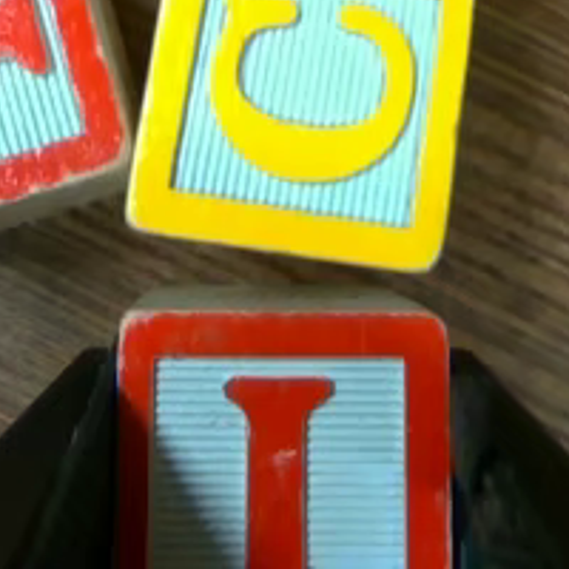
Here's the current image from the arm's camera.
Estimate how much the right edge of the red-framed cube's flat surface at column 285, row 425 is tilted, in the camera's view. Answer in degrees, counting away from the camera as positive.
1
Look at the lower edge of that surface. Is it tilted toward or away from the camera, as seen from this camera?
away from the camera
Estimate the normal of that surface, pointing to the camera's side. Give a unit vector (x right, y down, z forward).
x=0.01, y=0.09, z=-1.00
